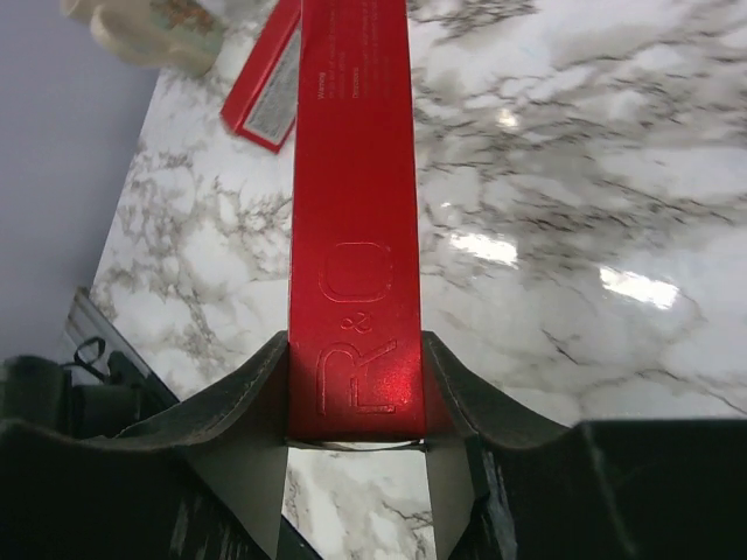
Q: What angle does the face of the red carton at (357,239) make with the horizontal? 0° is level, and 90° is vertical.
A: 37 degrees
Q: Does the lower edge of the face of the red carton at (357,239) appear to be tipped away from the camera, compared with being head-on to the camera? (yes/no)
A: No
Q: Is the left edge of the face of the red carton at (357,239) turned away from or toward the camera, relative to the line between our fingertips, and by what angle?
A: 1 degree away
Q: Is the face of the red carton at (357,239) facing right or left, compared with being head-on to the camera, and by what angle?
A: 4 degrees left
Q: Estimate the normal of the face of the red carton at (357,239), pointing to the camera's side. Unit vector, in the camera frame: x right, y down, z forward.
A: (-0.04, -0.29, -0.96)
